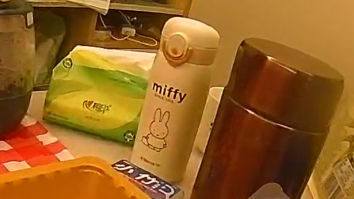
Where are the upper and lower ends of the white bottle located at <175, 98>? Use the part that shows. <196, 20> and <154, 177>
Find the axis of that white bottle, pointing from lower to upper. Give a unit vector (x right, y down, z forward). [0.25, -0.91, -0.33]
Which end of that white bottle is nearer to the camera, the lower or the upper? upper
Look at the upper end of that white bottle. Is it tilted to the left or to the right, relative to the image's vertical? right
